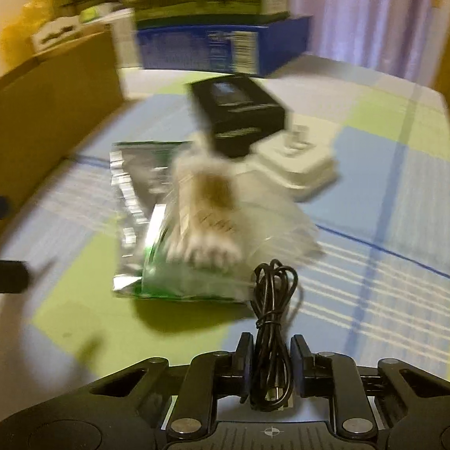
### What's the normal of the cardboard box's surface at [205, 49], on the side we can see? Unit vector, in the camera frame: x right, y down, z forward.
(-0.51, 0.68, -0.53)

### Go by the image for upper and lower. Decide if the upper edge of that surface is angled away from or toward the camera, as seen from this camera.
toward

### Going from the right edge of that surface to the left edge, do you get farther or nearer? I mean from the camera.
farther

